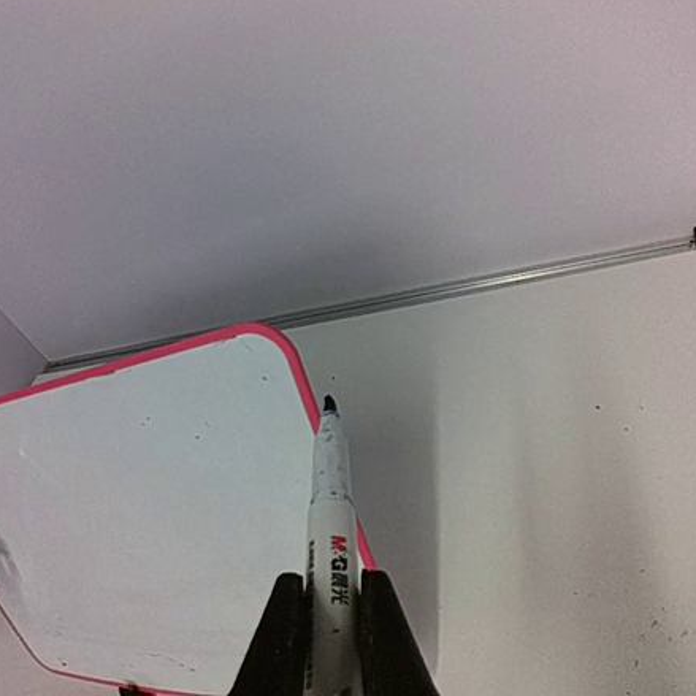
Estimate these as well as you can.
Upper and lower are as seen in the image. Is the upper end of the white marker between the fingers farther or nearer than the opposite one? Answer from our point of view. farther
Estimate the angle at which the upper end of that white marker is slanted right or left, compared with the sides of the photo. left by 1°
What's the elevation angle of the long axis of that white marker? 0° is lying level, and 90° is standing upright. 15°
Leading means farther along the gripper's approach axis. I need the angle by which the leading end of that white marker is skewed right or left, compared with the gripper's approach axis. left by 1°
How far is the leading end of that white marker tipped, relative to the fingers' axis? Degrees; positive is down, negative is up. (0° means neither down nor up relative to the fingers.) 1
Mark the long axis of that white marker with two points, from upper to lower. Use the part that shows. (330, 397) and (335, 695)
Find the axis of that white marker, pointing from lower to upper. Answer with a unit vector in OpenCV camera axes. [-0.03, -0.47, 0.88]
